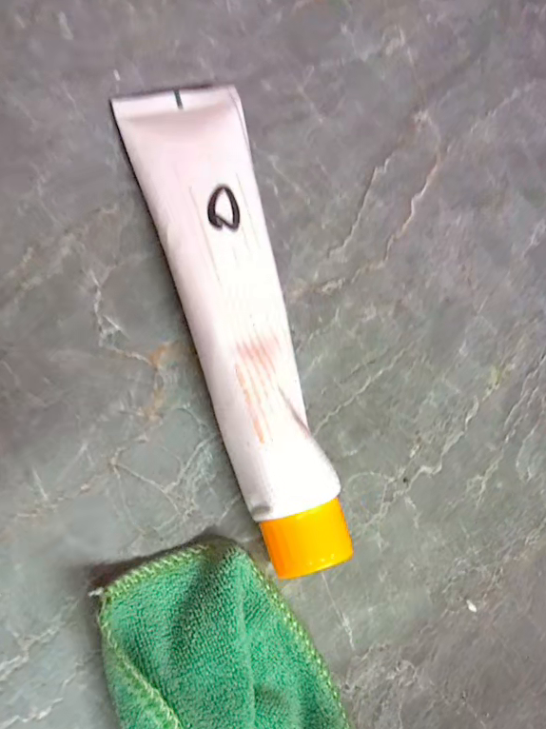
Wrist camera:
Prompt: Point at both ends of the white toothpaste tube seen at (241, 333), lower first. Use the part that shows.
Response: (309, 573) and (167, 76)

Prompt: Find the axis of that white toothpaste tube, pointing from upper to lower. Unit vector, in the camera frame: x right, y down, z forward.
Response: (0.29, 0.93, -0.21)

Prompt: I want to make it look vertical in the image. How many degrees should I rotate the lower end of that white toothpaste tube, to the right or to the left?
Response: Turn it 16 deg to the left.

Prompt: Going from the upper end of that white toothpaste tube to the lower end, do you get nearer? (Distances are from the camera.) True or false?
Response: True.

